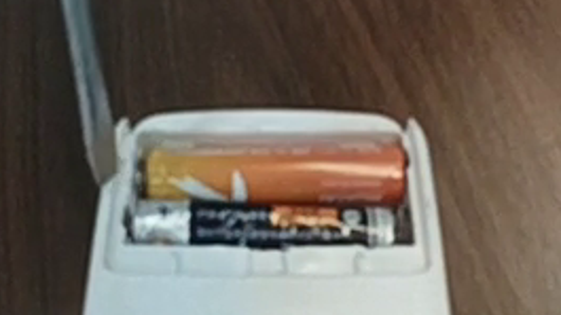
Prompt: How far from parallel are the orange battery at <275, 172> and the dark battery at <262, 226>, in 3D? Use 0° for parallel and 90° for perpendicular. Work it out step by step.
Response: Ends: right <405, 172>; left <145, 171>
Axis, left to right (right, down, forward): x=1.00, y=0.00, z=-0.04
Other ends: right <394, 227>; left <130, 223>
Other axis, left to right: x=1.00, y=0.01, z=0.00
Result: 3°

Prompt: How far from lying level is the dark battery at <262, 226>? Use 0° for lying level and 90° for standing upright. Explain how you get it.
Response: Ends: right <394, 227>; left <130, 223>
Axis, left to right (right, down, forward): x=1.00, y=0.01, z=0.00
Up: x=-0.22, y=-0.44, z=-0.87
Result: 13°

